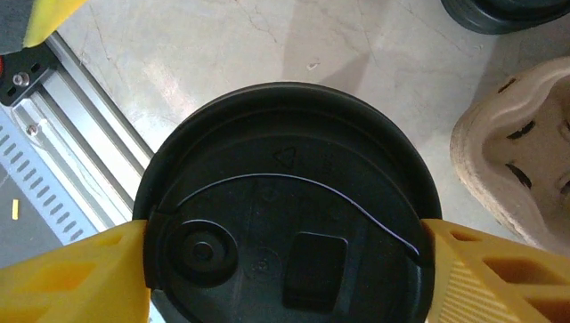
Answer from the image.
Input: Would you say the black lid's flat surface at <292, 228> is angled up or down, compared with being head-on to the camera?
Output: down
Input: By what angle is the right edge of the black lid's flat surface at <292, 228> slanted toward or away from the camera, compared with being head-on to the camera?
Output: 0°
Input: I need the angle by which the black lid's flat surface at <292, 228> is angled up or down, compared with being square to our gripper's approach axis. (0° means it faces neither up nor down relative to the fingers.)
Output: up by 18°
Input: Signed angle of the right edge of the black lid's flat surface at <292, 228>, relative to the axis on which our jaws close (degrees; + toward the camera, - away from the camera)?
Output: 1
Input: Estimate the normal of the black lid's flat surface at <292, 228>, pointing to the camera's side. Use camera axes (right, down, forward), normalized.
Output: (-0.02, 0.28, -0.96)
